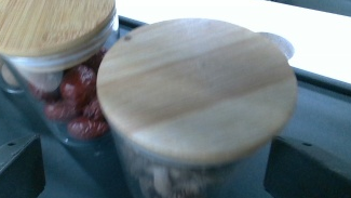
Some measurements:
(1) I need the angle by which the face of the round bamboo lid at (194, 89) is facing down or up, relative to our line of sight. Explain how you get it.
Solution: Normal (right, down, forward): x=0.06, y=-0.65, z=-0.76
Result: 43 deg up
